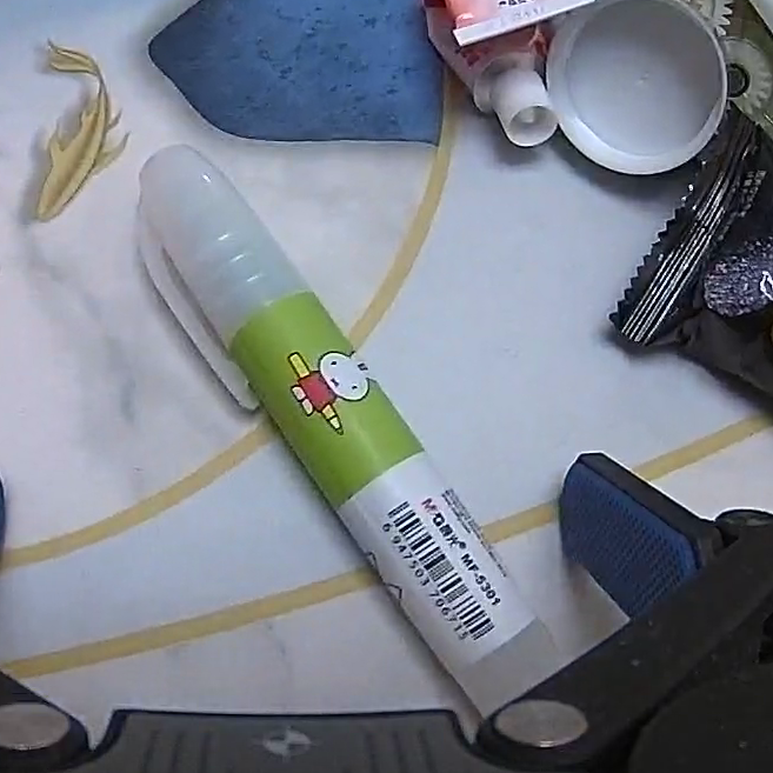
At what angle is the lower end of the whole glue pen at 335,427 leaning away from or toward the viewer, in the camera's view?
Toward by 18 degrees
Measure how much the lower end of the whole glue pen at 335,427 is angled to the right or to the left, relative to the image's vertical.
Right by 36 degrees
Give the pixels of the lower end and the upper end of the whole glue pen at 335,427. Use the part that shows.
528,689 and 145,160
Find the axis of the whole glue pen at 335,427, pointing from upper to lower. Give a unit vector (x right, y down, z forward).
x=0.58, y=0.76, z=-0.27
